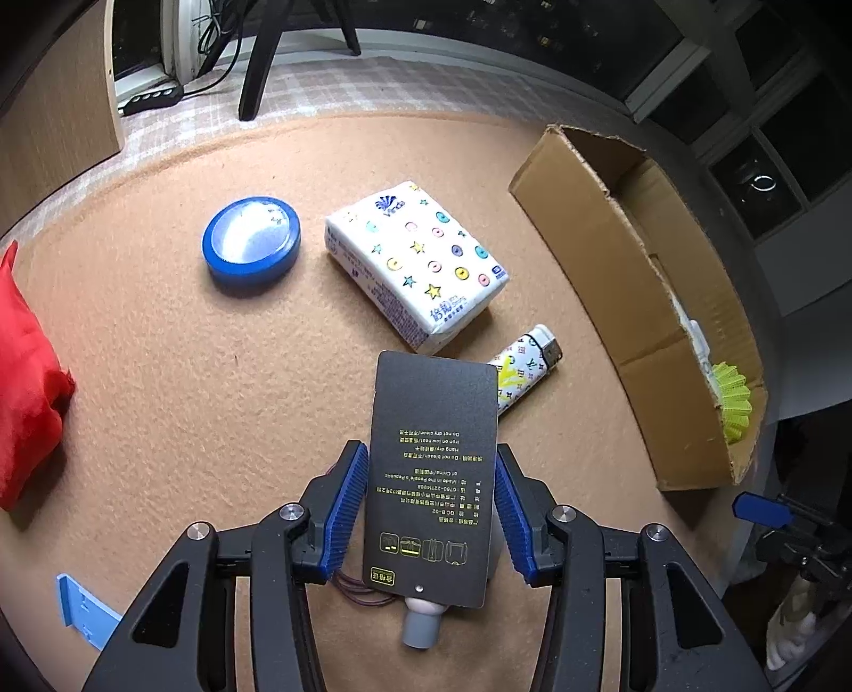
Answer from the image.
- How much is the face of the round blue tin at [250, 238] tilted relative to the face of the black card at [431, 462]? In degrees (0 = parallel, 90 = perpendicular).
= 26 degrees
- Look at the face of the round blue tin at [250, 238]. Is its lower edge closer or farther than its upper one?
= closer
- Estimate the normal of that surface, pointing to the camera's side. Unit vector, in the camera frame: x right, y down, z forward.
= x=0.28, y=-0.37, z=-0.89
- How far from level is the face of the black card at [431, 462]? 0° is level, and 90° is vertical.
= 28 degrees
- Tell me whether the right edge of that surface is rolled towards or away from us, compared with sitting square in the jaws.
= towards us
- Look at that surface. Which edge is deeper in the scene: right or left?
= the left edge
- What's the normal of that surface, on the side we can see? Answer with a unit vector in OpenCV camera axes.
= x=-0.18, y=-0.38, z=-0.91
